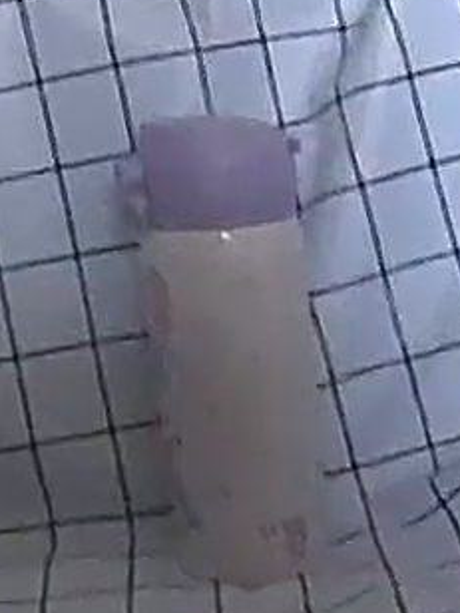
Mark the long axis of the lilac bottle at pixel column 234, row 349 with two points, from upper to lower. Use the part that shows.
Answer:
column 208, row 114 and column 257, row 586
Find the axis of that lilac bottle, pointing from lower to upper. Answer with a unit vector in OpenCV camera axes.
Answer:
[-0.09, -0.98, -0.20]
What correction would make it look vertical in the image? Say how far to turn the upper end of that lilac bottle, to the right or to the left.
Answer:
turn it 6 degrees right
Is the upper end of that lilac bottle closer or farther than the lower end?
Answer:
closer
